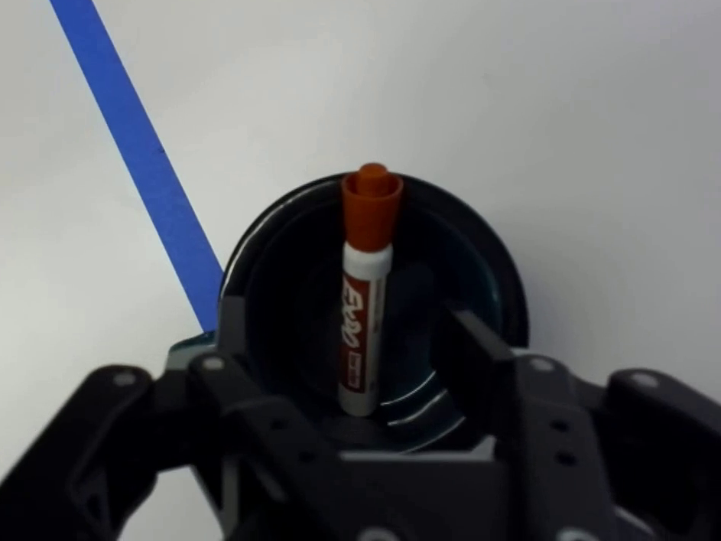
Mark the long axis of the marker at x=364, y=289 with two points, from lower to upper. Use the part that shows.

x=354, y=415 and x=375, y=164

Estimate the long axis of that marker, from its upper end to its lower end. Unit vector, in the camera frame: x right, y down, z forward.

(-0.06, 0.77, 0.63)

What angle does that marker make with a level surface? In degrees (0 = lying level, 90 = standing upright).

45°

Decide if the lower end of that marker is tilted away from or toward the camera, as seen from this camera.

Away

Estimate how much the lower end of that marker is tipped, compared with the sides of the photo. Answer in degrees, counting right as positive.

-5

